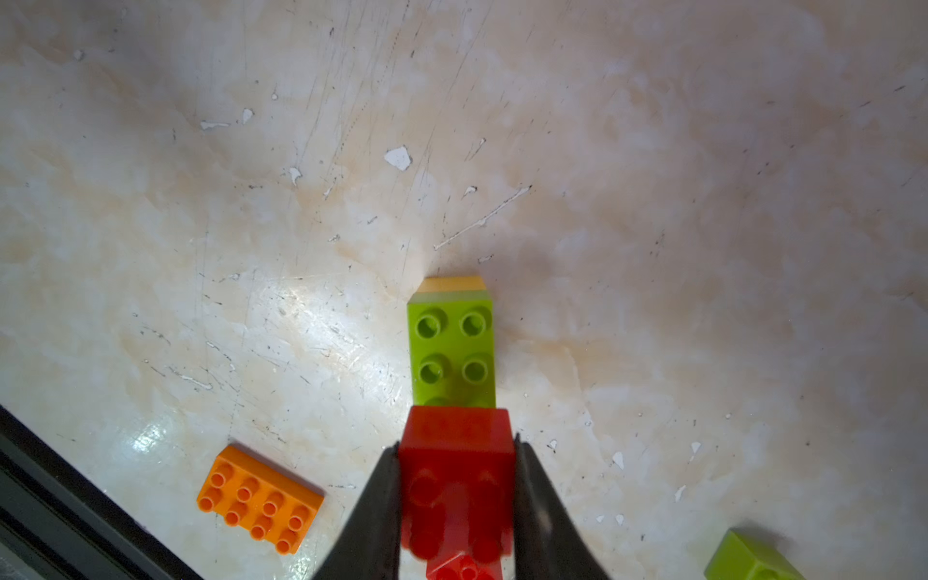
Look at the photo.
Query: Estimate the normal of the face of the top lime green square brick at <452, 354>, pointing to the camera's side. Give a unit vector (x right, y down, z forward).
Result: x=0.01, y=0.11, z=-0.99
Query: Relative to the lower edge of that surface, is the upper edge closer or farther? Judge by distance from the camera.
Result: Closer
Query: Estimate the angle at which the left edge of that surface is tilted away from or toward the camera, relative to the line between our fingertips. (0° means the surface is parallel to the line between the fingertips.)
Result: Away by 1 degree
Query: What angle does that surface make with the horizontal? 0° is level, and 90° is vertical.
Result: 3 degrees
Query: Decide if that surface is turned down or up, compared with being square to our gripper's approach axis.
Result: Up
